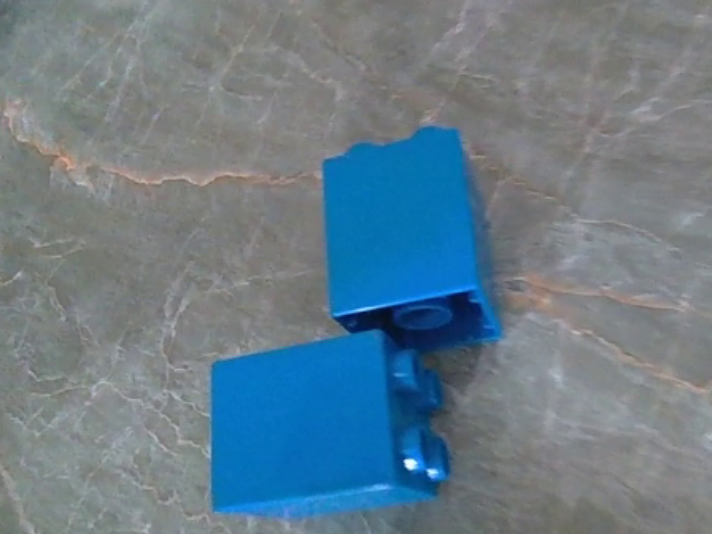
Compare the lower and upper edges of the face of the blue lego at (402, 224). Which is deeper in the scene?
the upper edge
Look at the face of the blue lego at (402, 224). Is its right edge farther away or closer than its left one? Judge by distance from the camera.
closer
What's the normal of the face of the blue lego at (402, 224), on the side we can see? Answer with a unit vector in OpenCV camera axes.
(-0.38, -0.41, -0.83)
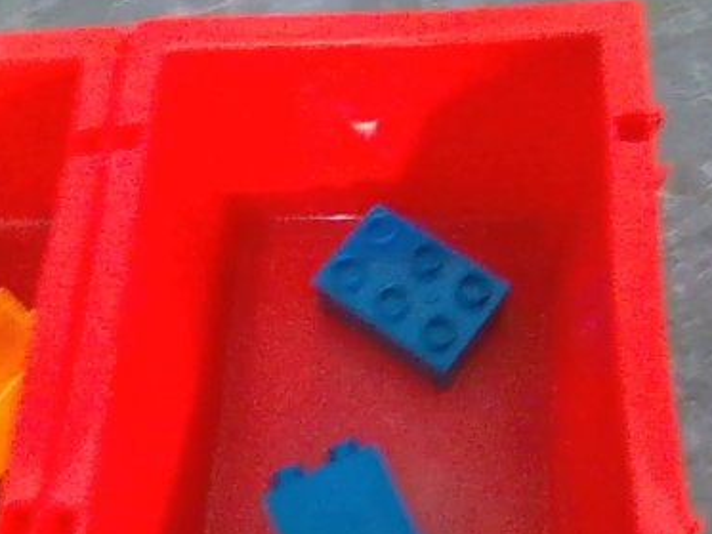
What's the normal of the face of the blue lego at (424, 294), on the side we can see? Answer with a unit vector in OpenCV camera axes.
(-0.08, -0.35, -0.93)
